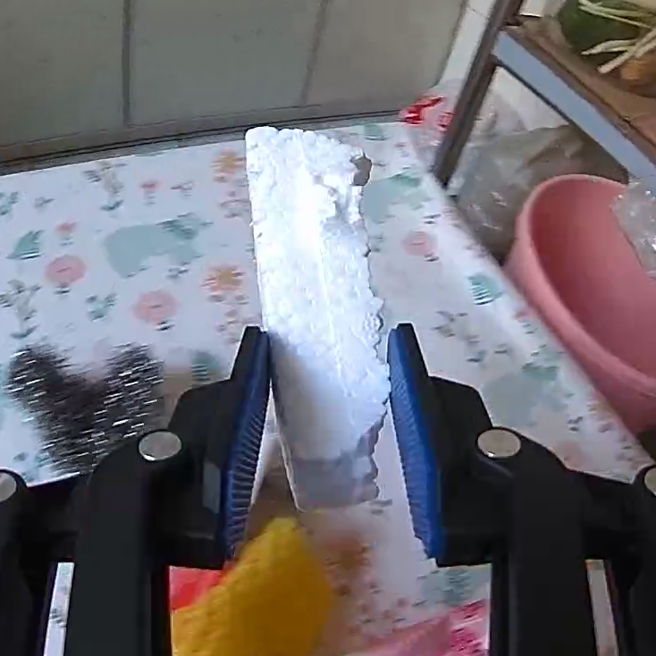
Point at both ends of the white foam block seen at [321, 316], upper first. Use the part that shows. [300, 125] and [344, 507]
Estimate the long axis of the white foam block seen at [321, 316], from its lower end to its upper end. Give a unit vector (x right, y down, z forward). x=-0.11, y=-0.97, z=0.20
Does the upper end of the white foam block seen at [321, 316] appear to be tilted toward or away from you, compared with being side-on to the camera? Away from me
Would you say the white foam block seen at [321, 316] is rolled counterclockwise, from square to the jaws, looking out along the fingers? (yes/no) Yes
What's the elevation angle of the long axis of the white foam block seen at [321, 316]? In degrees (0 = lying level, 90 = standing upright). 20 degrees
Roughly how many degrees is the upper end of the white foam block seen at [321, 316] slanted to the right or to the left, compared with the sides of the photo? 7 degrees to the left
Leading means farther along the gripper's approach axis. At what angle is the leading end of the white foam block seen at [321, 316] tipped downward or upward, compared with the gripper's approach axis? 50 degrees upward
